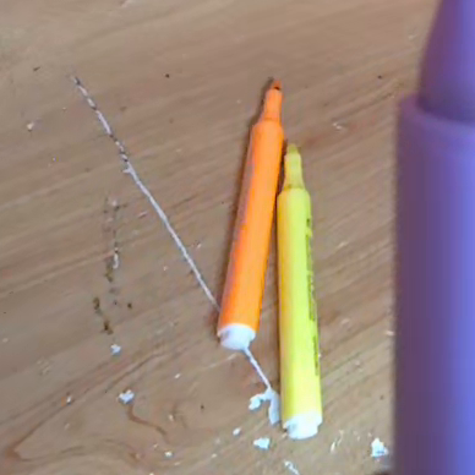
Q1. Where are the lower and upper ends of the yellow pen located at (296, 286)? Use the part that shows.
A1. (302, 438) and (290, 145)

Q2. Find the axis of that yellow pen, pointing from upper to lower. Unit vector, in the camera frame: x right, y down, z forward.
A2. [0.02, 0.90, -0.43]

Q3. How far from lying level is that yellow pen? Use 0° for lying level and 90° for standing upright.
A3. 0°

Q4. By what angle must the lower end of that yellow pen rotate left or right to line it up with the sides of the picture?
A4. turn it left by 2°

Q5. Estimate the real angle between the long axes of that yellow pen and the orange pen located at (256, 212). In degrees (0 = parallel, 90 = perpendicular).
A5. 9°

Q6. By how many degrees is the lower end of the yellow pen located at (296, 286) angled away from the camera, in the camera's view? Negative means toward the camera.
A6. -23

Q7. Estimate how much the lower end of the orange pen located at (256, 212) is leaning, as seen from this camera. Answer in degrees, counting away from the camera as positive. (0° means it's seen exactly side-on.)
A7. -28

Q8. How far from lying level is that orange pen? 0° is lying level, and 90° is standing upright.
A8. 1°

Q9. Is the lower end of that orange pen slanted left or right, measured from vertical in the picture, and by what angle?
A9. left by 8°

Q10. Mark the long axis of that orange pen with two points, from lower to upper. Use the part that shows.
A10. (235, 349) and (275, 82)

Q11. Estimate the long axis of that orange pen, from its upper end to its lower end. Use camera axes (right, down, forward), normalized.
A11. [-0.13, 0.89, -0.44]

